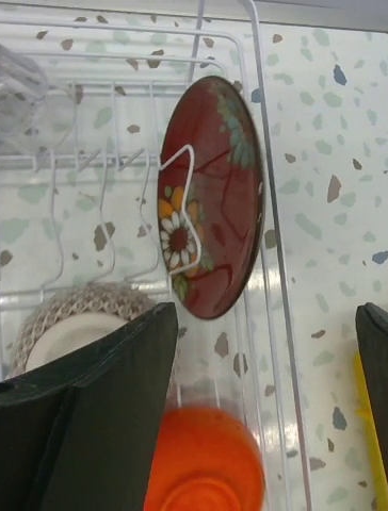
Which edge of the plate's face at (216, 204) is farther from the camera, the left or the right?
left
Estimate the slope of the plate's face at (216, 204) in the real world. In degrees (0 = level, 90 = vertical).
72 degrees
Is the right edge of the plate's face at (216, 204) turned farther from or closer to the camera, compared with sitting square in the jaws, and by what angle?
closer by 56 degrees
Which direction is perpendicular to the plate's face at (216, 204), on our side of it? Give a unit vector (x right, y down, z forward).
(-0.91, 0.03, -0.40)
